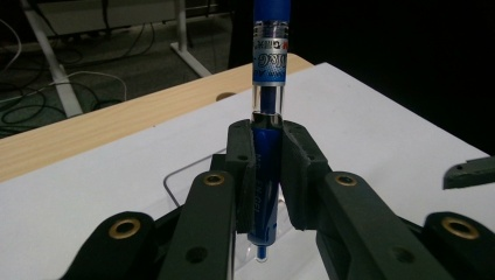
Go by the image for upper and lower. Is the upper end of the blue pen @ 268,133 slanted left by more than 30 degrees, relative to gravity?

no

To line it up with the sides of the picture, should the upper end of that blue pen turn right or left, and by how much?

turn it 2 degrees left

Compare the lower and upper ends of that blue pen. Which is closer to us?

upper

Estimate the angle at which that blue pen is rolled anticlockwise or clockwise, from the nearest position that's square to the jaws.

1 degree clockwise

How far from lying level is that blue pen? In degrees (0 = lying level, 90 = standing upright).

52 degrees

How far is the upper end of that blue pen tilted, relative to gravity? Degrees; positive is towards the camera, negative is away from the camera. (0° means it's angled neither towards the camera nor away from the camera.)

-36

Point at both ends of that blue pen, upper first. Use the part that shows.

271,0 and 264,262

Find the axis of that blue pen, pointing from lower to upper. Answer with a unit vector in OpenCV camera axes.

[0.01, -0.99, -0.15]

